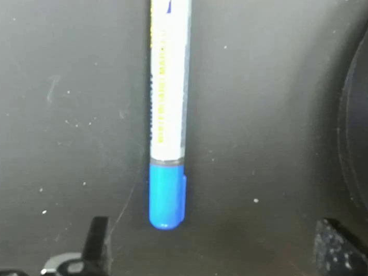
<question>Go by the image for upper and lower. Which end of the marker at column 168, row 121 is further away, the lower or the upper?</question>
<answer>lower</answer>
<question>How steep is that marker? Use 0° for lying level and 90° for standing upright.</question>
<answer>0 deg</answer>
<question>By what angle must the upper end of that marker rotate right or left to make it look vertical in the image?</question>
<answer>turn it 2 deg left</answer>
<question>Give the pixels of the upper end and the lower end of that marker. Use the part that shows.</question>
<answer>column 173, row 0 and column 164, row 229</answer>
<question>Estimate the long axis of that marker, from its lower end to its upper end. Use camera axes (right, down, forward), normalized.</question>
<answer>(0.05, -0.98, -0.19)</answer>
